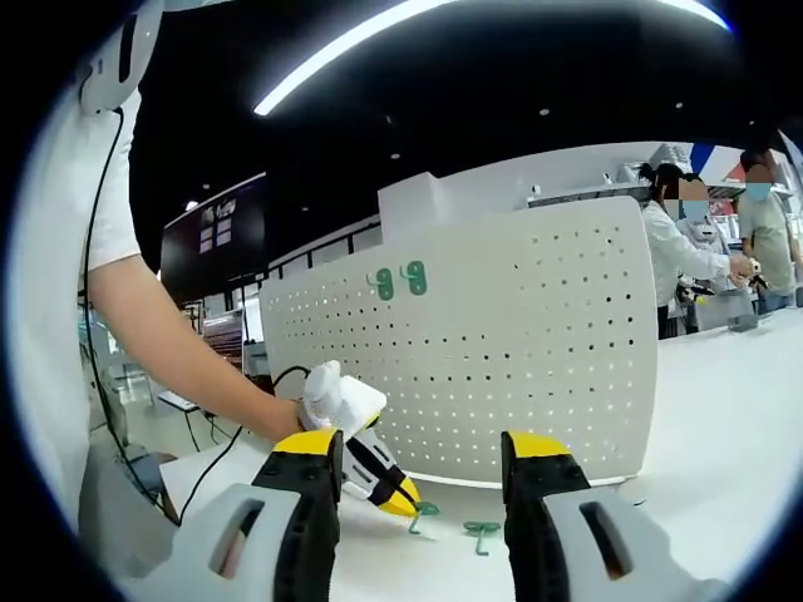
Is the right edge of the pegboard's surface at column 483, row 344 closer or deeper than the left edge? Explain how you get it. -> Normal (right, down, forward): (-0.51, 0.05, -0.86)
Result: Closer.
